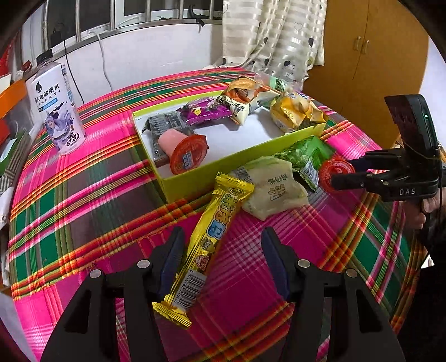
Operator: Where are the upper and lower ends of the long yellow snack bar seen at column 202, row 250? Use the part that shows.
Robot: column 235, row 176 and column 169, row 321
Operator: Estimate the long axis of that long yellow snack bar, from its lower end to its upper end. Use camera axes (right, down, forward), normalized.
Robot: (0.36, -0.75, 0.56)
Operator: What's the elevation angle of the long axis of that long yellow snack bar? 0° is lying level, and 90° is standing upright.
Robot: 5°.
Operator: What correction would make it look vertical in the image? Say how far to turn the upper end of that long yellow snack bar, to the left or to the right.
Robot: Turn it 24° left.
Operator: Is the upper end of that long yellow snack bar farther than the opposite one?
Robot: Yes.
